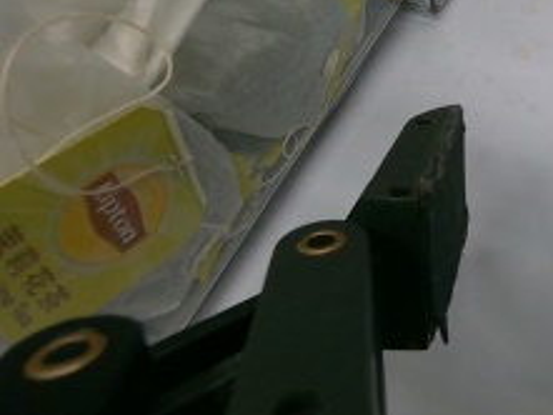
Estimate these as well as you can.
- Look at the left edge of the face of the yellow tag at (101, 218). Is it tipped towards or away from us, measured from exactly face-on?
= towards
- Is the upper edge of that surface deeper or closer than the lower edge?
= closer
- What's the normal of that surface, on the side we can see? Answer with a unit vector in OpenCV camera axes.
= (0.72, 0.37, -0.59)
